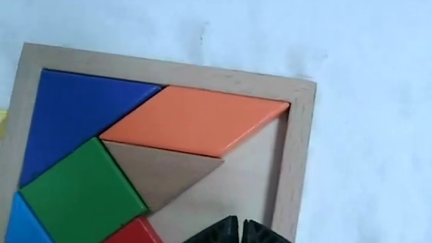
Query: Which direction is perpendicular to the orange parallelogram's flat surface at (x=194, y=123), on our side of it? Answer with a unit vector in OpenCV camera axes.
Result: [-0.06, -0.28, -0.96]
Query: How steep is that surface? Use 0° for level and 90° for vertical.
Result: 1 degree.
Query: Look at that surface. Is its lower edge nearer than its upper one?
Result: Yep.
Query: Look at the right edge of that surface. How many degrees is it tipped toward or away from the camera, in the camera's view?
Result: 7 degrees toward.
